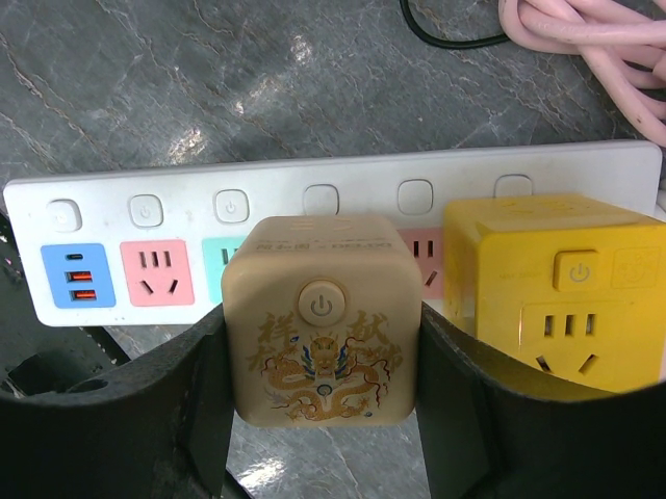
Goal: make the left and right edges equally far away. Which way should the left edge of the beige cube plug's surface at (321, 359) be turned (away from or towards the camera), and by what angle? Turn it 1° towards the camera
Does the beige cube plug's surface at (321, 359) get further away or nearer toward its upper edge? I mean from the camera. Nearer
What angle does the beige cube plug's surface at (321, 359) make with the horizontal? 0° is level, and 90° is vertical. 5°
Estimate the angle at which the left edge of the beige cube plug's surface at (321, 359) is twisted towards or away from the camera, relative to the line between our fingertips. 0°
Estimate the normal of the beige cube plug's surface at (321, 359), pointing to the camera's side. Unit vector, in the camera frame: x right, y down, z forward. [0.00, 0.26, -0.97]
